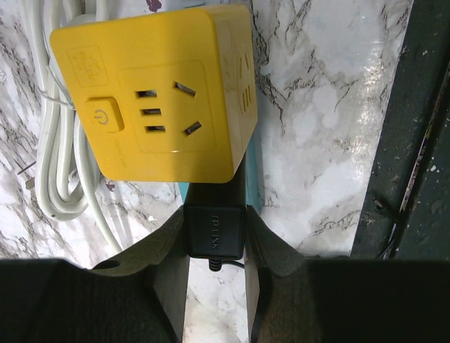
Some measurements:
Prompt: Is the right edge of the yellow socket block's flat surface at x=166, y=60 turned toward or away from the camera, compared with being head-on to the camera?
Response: toward

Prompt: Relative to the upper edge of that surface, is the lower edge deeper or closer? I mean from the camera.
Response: deeper

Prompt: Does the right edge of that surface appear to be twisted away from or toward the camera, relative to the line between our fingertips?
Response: toward

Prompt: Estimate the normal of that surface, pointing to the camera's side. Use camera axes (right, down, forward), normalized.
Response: (-0.23, 0.51, -0.83)

